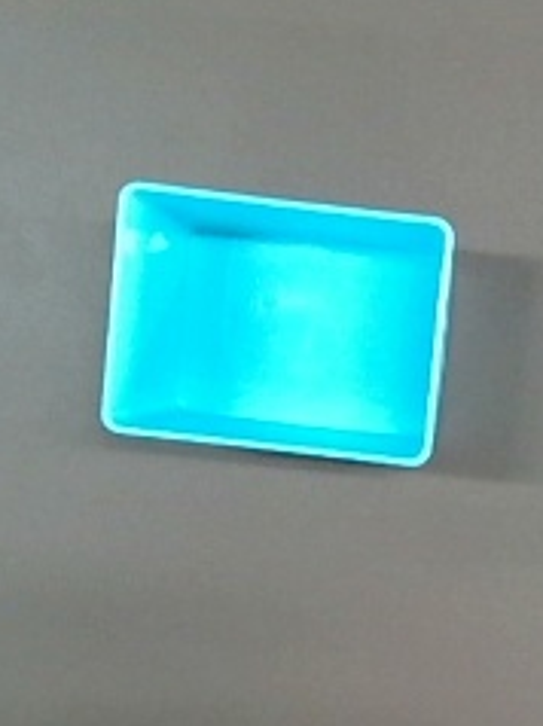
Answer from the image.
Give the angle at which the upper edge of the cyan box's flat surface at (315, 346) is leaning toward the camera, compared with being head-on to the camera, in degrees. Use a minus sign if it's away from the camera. -3
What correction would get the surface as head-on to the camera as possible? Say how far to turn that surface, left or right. Turn it 13 degrees right
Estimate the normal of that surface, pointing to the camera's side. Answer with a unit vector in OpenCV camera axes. x=-0.25, y=-0.03, z=-0.97
